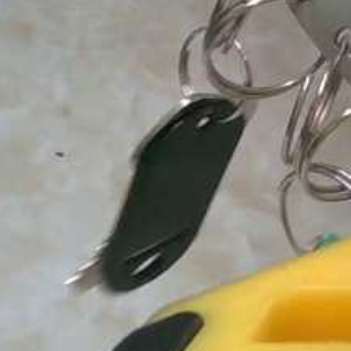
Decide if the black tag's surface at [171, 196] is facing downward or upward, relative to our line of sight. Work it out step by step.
Normal (right, down, forward): (0.46, 0.59, -0.66)
Result: down

